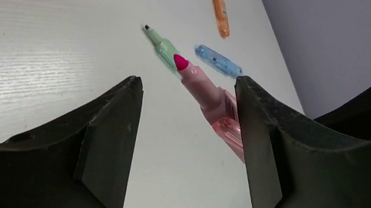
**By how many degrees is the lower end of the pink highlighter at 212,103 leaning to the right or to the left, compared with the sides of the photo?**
To the right by 35°.

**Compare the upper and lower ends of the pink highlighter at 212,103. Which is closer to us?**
The upper end.

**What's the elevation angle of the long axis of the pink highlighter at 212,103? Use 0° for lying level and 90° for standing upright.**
9°.

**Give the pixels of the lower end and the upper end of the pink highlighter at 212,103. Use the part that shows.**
250,156 and 177,52

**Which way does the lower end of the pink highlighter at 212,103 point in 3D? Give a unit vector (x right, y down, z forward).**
x=0.52, y=0.67, z=0.53

